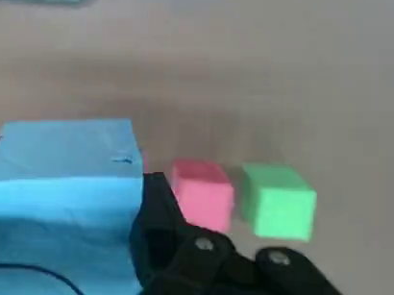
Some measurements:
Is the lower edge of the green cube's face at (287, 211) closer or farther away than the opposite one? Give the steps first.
Normal (right, down, forward): [0.22, 0.40, -0.89]
Result: Farther away
